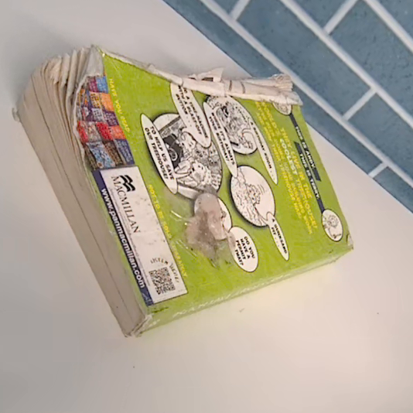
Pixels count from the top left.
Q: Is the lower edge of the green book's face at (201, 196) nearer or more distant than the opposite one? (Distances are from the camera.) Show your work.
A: Normal (right, down, forward): x=0.60, y=-0.40, z=-0.69
Result: nearer
